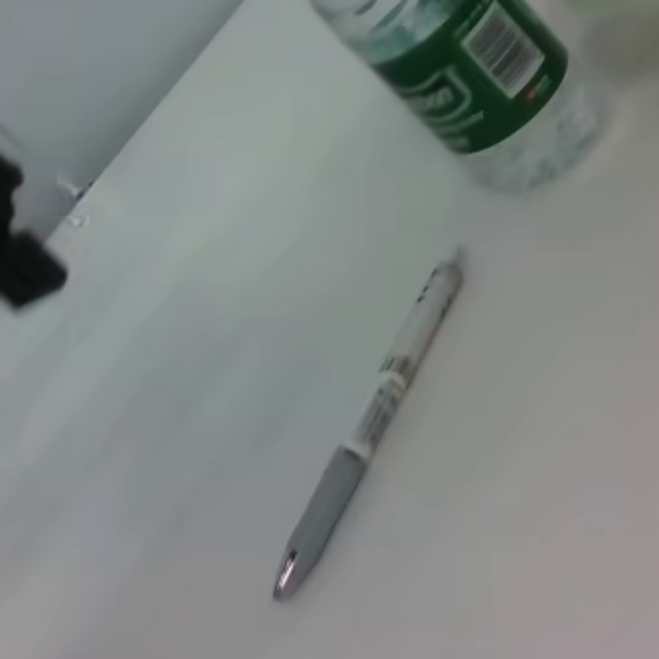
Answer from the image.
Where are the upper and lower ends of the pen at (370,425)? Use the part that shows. (458,257) and (279,601)
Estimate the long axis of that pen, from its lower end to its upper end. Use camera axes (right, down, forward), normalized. x=0.47, y=-0.82, z=0.33
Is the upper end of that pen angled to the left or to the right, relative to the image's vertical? to the right
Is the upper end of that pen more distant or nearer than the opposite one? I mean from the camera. more distant
